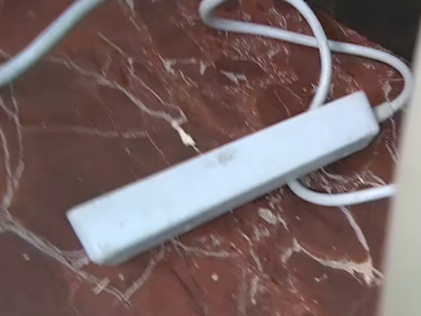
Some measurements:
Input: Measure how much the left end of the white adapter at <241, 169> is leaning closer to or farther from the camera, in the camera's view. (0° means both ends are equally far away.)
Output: Closer to the camera by 6°
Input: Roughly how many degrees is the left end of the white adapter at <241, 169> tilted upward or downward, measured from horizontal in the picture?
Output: Downward by 25°
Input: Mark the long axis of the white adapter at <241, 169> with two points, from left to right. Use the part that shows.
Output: <82, 245> and <372, 108>
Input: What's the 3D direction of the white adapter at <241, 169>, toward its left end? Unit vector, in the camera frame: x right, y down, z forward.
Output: [-0.90, 0.43, -0.06]
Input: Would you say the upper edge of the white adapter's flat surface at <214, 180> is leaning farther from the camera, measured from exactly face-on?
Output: Yes
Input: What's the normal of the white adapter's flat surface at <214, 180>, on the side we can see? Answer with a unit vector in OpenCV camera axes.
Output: [-0.05, -0.24, -0.97]
